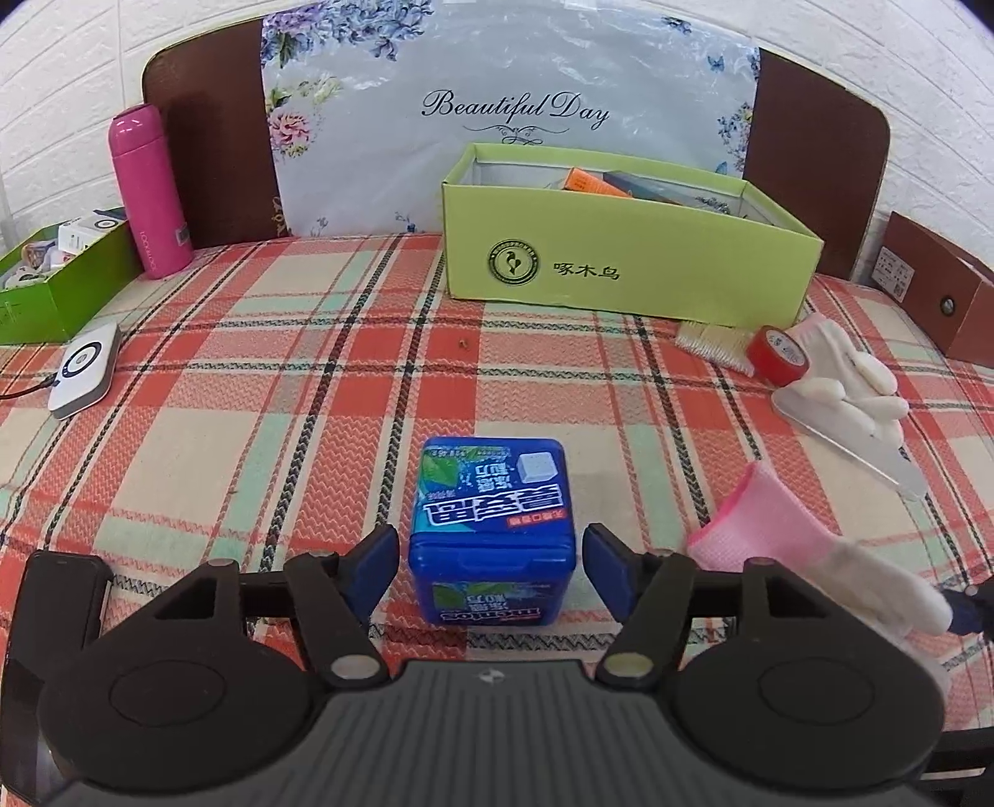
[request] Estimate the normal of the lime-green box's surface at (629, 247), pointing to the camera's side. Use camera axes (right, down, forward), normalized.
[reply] (-0.07, 0.70, -0.71)
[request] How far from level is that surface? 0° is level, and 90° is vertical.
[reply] 89 degrees
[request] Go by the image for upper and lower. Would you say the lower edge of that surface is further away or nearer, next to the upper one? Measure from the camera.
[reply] further away
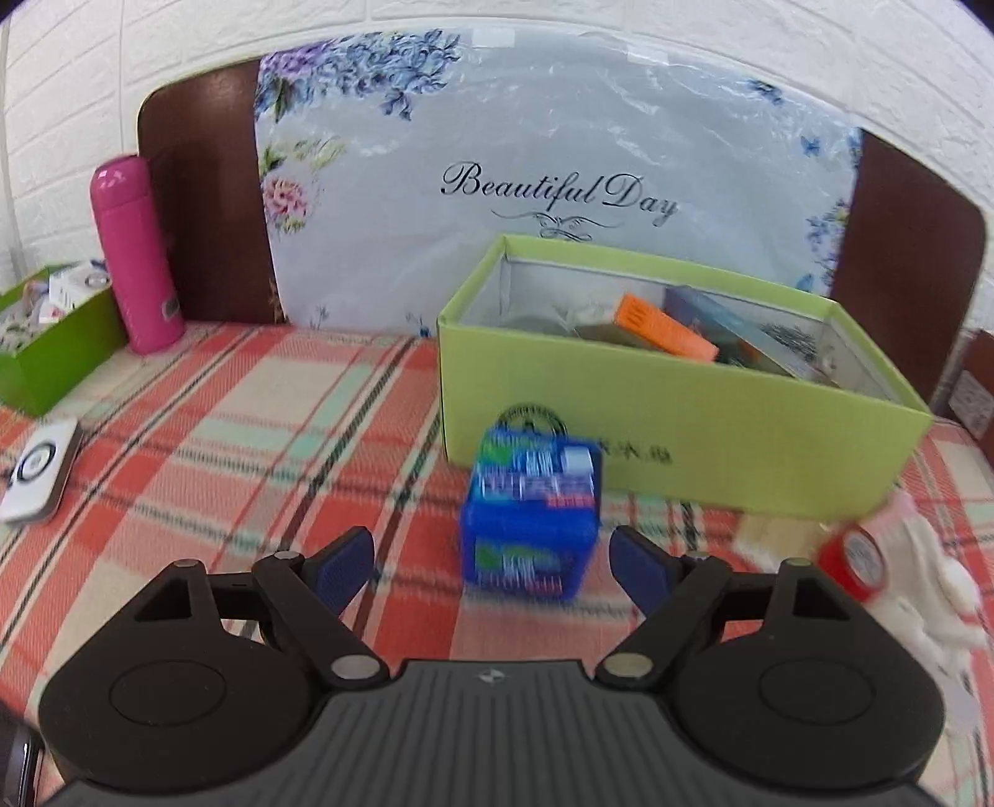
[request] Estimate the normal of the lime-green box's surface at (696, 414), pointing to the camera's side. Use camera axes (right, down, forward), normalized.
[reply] (-0.20, 0.60, -0.77)
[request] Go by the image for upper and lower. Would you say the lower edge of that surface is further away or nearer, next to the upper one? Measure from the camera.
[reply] further away
